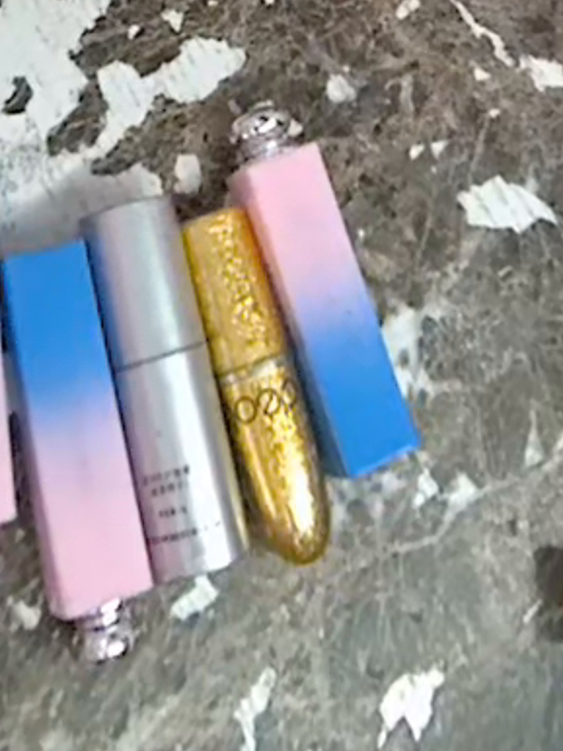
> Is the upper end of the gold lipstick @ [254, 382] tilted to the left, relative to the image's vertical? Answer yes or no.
yes
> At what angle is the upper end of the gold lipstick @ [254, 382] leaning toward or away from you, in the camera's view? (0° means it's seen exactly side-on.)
toward by 4°
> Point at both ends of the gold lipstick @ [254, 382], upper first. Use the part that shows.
[211, 213] and [300, 565]
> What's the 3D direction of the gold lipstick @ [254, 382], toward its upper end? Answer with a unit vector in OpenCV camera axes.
(-0.28, -0.96, -0.08)
